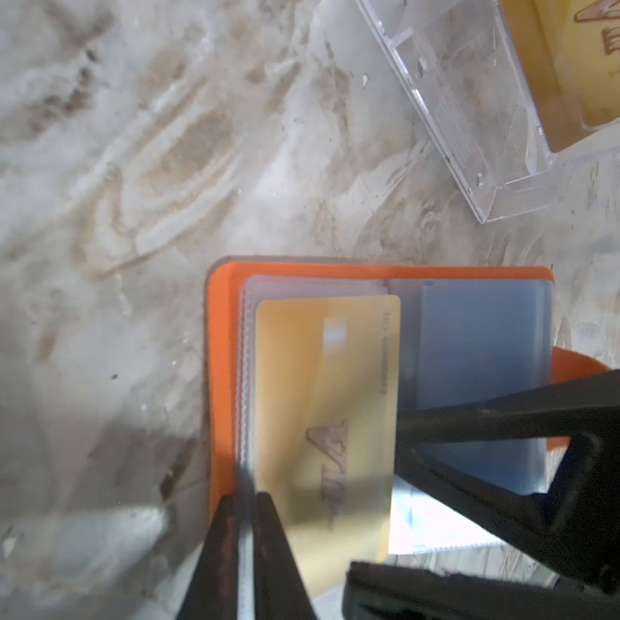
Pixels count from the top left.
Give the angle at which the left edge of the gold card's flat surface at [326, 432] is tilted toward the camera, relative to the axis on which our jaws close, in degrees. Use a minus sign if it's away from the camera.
27
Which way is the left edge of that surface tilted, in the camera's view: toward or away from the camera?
Toward.
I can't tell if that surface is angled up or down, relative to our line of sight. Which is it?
Down.
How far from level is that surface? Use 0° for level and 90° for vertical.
8 degrees.
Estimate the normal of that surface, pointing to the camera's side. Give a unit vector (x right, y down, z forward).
(0.61, 0.08, -0.79)
